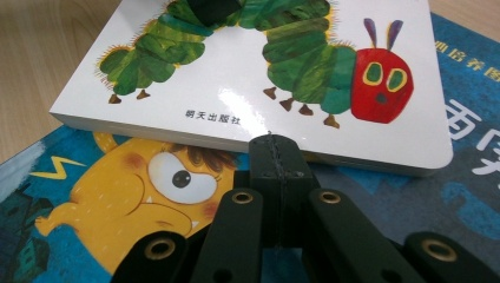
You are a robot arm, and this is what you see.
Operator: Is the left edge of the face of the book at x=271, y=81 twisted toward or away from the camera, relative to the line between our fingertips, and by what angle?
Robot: Away by 4 degrees
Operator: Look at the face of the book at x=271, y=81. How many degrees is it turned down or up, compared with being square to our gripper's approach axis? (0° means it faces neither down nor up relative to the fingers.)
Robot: Up by 44 degrees
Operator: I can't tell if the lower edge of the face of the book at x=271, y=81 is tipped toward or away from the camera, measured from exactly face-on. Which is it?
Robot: Toward
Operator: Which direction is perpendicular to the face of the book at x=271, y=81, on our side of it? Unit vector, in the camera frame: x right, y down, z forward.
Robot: (-0.06, -0.44, -0.90)
